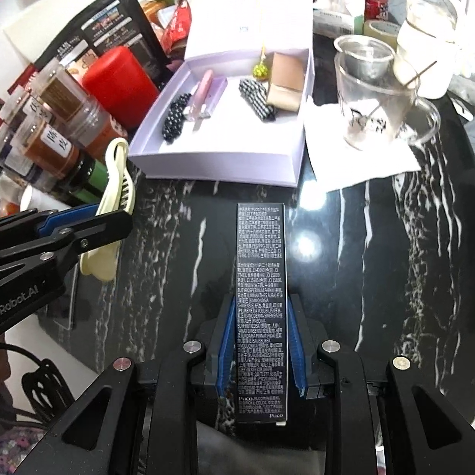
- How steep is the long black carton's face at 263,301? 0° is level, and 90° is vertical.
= 12°
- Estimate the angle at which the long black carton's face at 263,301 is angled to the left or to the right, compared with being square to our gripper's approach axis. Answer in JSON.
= {"direction": "none", "degrees": 0}
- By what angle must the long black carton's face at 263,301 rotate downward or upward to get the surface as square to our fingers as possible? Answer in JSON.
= {"turn": "down", "degrees": 32}
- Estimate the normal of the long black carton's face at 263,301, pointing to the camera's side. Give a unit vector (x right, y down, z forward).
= [-0.09, -0.31, -0.95]
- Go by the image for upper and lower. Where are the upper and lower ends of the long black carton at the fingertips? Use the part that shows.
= 261,203 and 262,423
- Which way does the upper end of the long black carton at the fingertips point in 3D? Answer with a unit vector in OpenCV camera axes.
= [0.02, -0.95, 0.31]
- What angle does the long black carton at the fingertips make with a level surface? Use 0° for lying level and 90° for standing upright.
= 1°
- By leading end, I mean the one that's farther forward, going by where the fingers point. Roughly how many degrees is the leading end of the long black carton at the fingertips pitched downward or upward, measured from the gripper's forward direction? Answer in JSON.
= {"direction": "up", "degrees": 57}
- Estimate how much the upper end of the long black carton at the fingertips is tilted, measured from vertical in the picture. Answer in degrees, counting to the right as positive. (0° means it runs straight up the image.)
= 0
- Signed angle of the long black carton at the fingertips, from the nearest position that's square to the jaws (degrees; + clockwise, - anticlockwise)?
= -1
